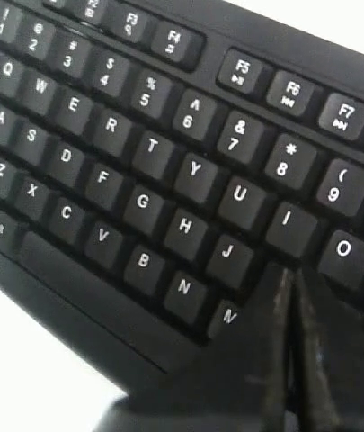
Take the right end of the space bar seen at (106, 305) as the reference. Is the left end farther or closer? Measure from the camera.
Farther
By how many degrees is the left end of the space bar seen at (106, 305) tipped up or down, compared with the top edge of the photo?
Up by 36°
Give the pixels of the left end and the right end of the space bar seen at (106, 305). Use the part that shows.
(18, 241) and (188, 363)
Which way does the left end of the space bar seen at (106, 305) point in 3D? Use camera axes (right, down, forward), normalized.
[-0.75, -0.46, 0.47]
